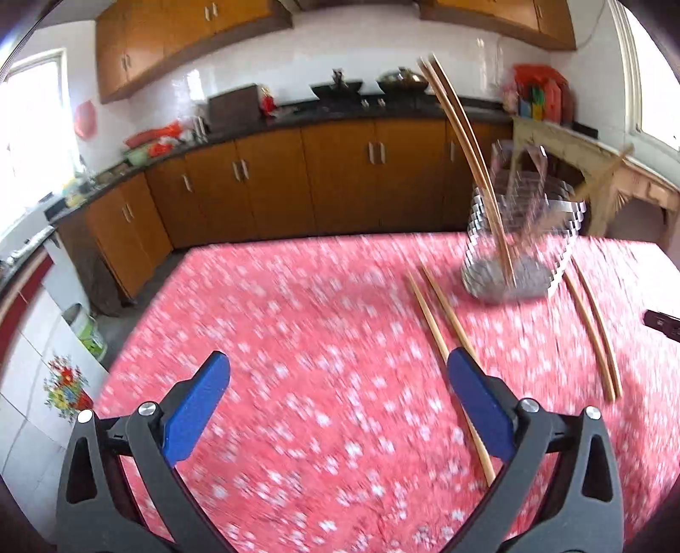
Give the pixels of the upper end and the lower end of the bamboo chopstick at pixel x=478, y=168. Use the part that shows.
x=423, y=58 and x=510, y=287
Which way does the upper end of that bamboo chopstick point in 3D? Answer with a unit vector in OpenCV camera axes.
[-0.53, -0.70, -0.47]
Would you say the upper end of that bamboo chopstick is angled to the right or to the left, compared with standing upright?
left
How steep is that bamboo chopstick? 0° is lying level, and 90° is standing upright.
63 degrees
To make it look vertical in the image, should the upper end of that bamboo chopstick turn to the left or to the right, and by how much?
turn it 21 degrees right
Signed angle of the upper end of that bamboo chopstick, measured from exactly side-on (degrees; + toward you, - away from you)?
26
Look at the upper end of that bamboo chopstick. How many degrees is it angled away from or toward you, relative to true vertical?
11 degrees toward
